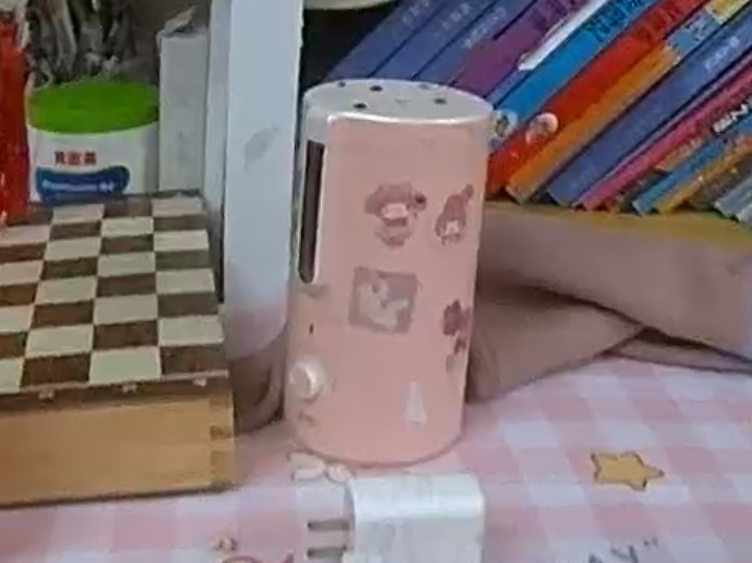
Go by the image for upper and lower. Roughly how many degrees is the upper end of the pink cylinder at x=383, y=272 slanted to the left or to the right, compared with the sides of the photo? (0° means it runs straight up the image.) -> to the right by 6 degrees
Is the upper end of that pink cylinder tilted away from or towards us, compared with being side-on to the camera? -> towards us
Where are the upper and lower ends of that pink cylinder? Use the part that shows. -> x=403, y=80 and x=366, y=465
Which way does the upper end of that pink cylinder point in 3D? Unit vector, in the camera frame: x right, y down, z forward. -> (0.08, -0.93, -0.36)
